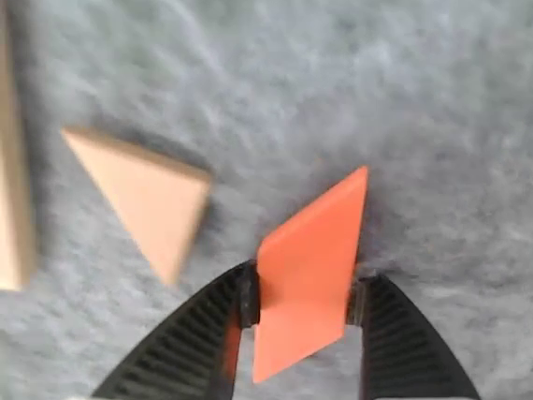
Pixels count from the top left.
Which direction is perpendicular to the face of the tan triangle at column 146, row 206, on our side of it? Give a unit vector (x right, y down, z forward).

x=-0.08, y=0.44, z=-0.89

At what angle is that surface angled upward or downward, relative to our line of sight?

29 degrees downward.

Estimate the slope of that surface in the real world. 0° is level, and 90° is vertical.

1 degree.

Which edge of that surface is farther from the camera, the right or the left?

The left edge.

